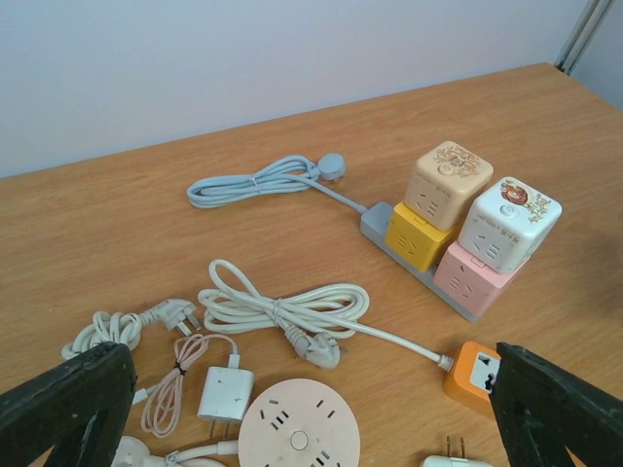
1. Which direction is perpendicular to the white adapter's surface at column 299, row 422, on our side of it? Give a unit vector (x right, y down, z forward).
(0.02, -0.62, -0.79)
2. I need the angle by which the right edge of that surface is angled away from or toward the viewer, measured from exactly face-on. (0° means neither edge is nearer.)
0°
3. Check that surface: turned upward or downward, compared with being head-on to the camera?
Up
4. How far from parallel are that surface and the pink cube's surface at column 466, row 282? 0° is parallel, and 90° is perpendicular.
89°
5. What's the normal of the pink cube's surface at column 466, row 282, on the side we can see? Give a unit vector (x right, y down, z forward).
(-0.71, 0.56, -0.42)
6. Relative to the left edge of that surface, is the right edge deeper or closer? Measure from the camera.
Closer
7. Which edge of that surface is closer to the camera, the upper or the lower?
Upper
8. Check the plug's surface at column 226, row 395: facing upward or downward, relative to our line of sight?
Up
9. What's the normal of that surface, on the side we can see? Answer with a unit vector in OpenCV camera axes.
(0.03, -0.61, -0.79)
